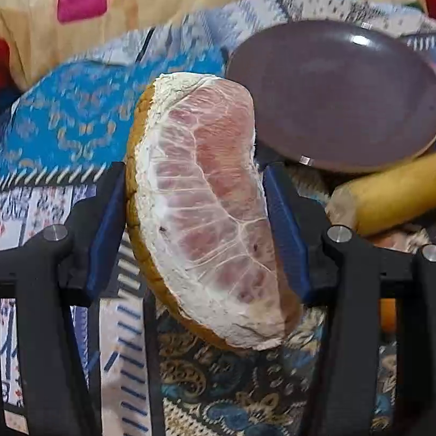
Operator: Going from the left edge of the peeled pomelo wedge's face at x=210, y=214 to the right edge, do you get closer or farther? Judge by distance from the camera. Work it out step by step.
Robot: Normal (right, down, forward): x=0.40, y=-0.32, z=-0.86
Result: farther
